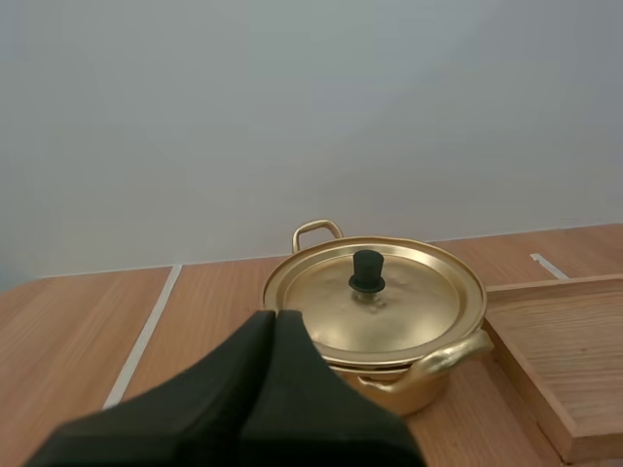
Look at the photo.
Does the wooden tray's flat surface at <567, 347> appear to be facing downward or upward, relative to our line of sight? up
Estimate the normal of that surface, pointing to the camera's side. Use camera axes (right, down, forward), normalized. [-0.08, -0.90, -0.43]
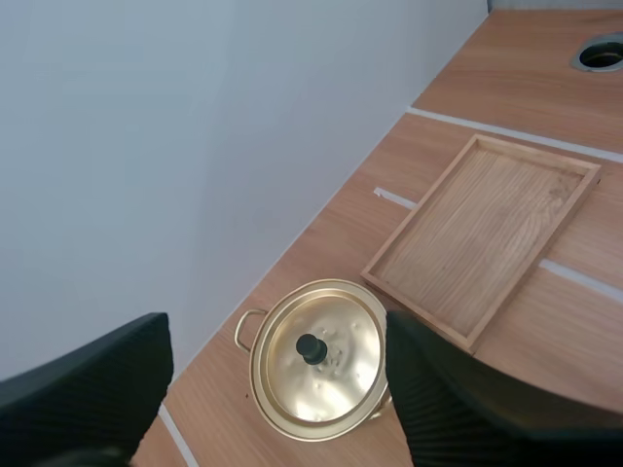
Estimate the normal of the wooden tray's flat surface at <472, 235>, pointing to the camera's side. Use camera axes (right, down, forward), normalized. [-0.43, -0.52, -0.74]
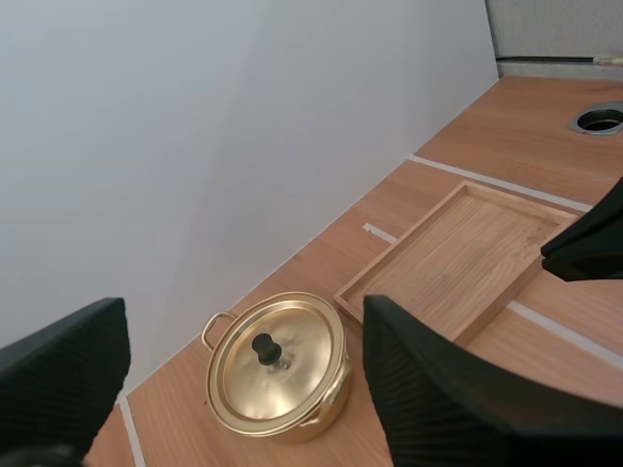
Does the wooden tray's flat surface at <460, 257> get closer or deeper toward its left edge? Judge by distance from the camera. deeper
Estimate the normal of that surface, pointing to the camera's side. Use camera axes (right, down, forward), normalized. [-0.40, -0.69, -0.61]
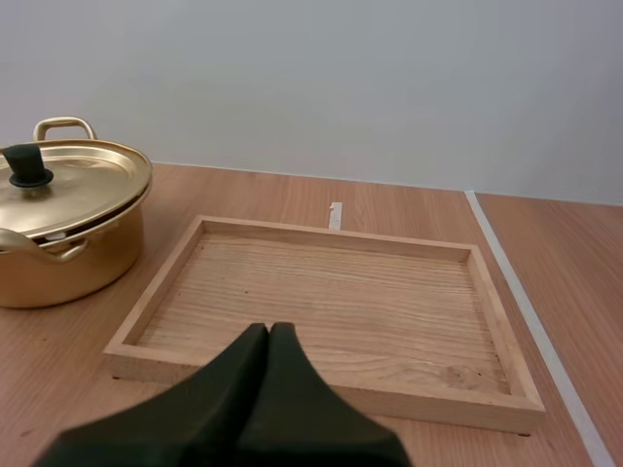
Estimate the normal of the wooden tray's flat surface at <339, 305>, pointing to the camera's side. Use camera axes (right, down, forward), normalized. [0.05, -0.81, -0.58]
